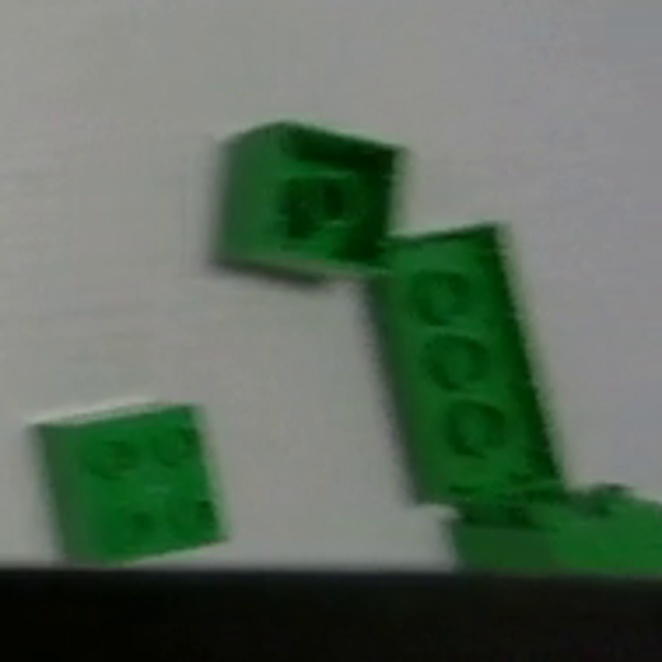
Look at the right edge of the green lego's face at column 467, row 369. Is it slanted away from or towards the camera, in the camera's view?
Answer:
away
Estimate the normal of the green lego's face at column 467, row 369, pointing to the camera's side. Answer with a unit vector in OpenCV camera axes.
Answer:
[0.51, -0.03, -0.86]
